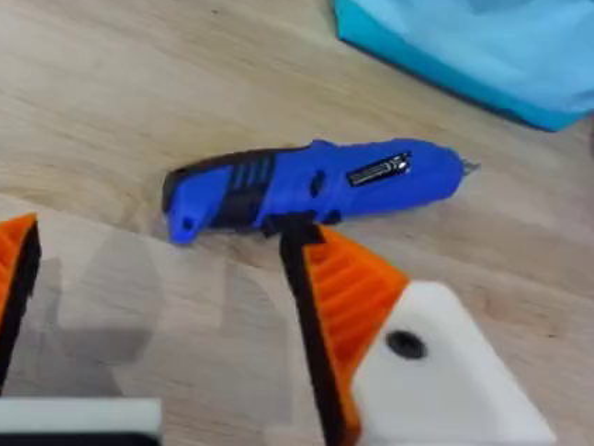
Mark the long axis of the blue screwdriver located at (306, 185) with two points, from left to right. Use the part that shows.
(162, 200) and (476, 168)
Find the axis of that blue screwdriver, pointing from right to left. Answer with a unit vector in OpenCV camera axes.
(-0.87, 0.11, -0.48)
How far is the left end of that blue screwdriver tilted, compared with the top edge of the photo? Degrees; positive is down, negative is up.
6
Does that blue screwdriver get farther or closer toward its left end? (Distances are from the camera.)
Closer.
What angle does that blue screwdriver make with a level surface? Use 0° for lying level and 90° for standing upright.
3°.
